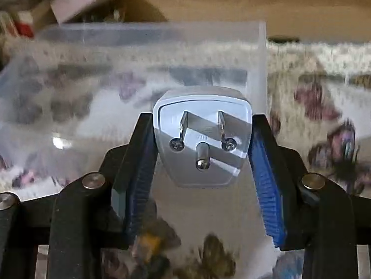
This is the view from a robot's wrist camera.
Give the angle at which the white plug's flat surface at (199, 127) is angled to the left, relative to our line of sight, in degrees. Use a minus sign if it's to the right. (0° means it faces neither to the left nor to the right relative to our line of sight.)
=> 6
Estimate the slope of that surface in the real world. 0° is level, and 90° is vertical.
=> 54 degrees
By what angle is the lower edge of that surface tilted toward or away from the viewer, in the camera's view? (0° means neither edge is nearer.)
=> 14 degrees away from the viewer
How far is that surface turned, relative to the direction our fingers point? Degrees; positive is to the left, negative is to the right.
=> 6
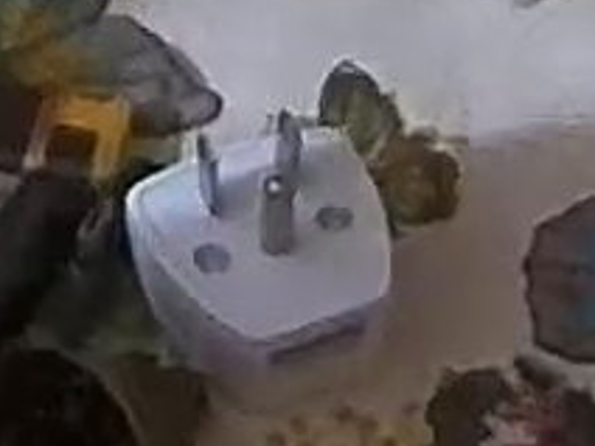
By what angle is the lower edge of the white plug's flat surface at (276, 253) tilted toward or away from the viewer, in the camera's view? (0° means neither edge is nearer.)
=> 21 degrees toward the viewer
